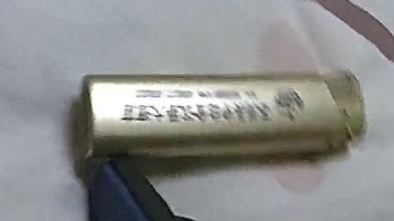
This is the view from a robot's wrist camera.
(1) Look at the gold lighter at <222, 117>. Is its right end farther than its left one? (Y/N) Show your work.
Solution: Ends: right <364, 112>; left <77, 117>
Axis, left to right (right, down, forward): [0.88, 0.01, 0.47]
Result: Y
